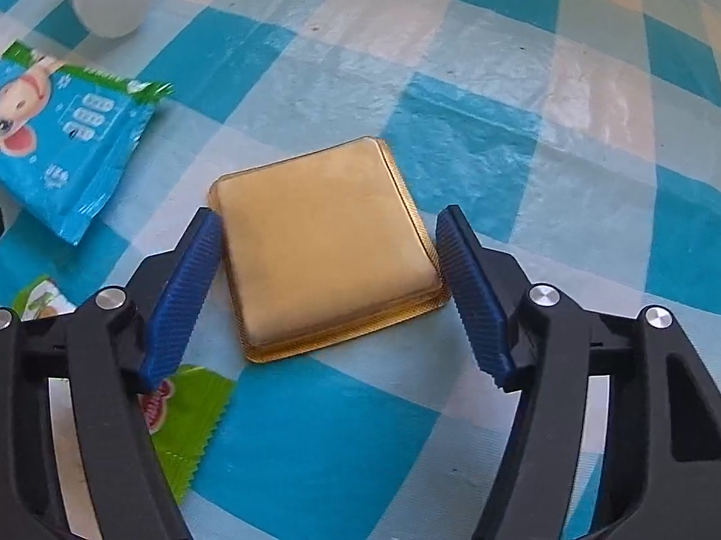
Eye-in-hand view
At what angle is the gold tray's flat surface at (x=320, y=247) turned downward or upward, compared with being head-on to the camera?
up by 20°
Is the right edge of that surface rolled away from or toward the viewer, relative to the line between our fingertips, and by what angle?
toward by 3°
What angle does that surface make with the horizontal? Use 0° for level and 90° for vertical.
1°
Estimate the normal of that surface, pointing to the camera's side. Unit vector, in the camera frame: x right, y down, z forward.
(0.00, -0.29, -0.96)
